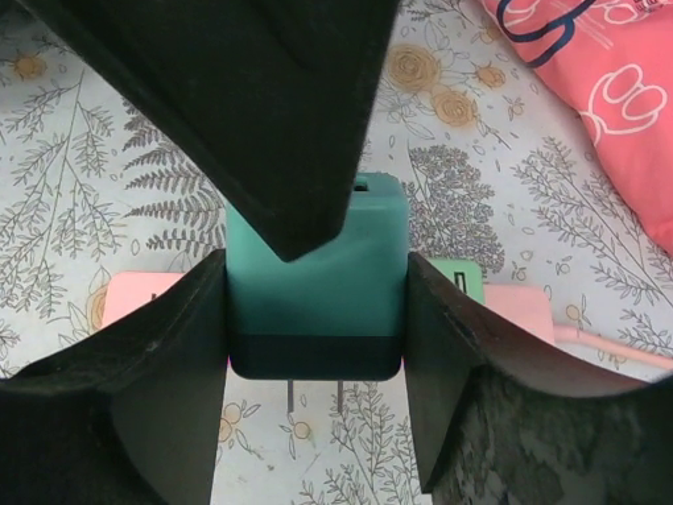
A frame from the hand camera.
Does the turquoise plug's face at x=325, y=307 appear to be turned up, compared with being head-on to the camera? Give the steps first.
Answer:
Normal (right, down, forward): (0.06, 0.39, -0.92)
Result: nope
